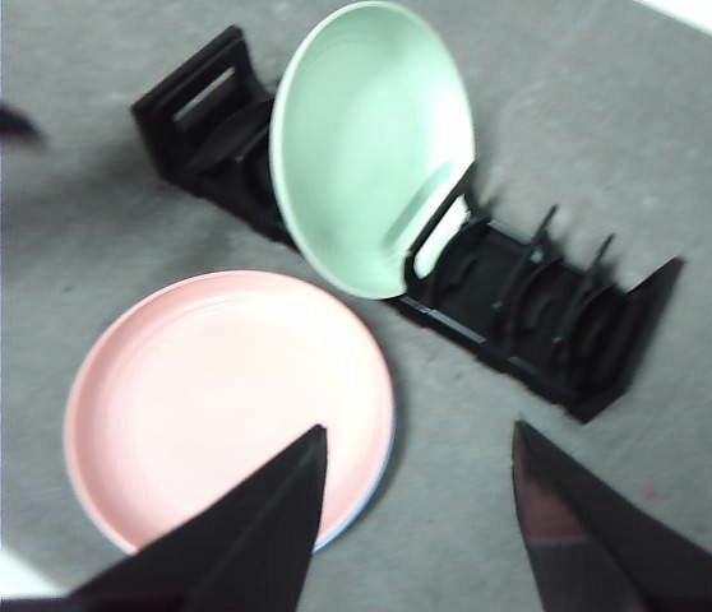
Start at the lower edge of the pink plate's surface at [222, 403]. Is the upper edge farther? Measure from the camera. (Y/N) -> Y
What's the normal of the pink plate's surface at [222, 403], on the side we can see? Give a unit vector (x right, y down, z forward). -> [0.02, -0.42, -0.91]
